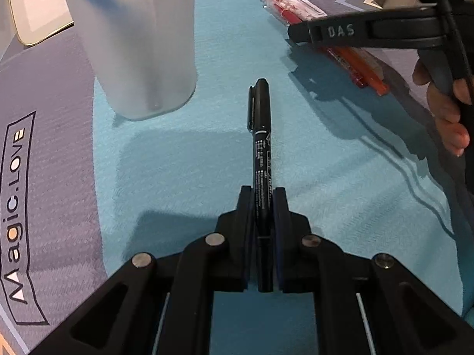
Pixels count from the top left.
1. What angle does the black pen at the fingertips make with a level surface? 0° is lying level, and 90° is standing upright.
2 deg
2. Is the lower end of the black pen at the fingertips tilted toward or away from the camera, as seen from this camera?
Toward
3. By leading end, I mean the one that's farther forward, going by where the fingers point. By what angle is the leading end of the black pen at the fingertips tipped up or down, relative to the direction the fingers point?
Up by 45 deg
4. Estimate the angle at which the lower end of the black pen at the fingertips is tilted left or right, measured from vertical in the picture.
Right by 2 deg
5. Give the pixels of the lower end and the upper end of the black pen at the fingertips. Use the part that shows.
(265, 292) and (259, 78)
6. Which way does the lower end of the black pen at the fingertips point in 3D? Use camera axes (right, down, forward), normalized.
(-0.02, 0.94, -0.33)
